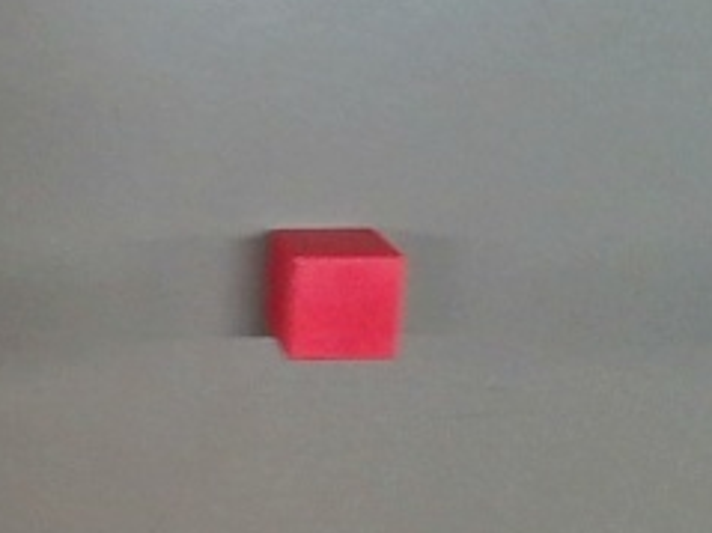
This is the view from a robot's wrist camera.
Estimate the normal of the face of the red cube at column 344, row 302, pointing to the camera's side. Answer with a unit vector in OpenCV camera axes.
(0.18, 0.15, -0.97)
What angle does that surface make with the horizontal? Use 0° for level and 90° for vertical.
9 degrees
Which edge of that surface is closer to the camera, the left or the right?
the left edge
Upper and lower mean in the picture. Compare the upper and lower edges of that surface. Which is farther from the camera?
the lower edge
